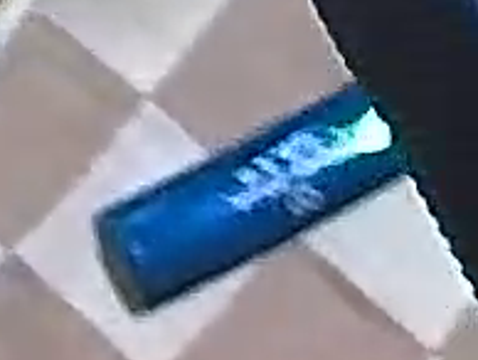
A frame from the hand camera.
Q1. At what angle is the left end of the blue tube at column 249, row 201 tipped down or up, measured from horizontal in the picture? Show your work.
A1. Ends: left column 103, row 275; right column 391, row 120
Result: down by 28°

